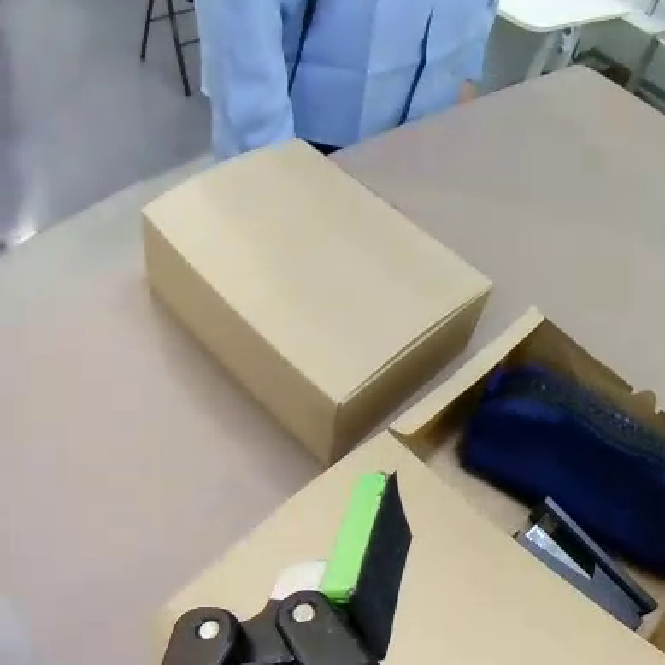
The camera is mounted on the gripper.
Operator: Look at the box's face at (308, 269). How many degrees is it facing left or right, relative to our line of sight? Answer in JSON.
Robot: {"direction": "right", "degrees": 7}
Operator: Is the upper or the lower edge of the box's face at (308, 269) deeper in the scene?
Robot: upper
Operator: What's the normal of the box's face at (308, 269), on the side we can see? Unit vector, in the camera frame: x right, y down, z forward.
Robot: [0.11, -0.62, -0.78]
